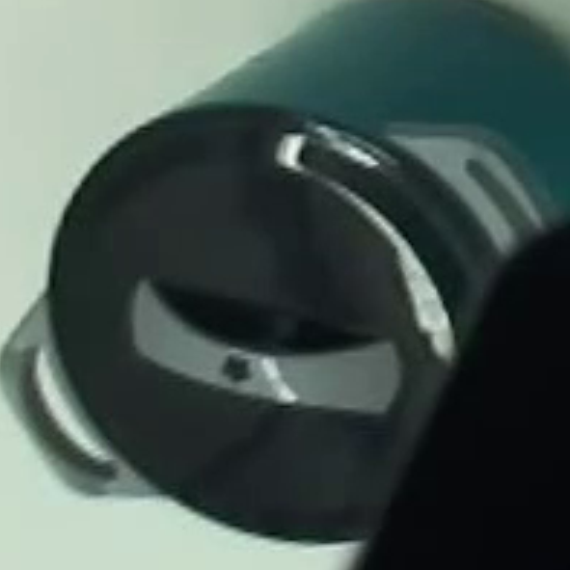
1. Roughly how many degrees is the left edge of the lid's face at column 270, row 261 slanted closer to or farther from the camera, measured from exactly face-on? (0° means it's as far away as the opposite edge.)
Farther by 33 degrees
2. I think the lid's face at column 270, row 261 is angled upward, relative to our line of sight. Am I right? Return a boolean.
False
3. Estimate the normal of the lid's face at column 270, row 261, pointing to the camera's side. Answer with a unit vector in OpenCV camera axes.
x=-0.48, y=0.44, z=-0.76
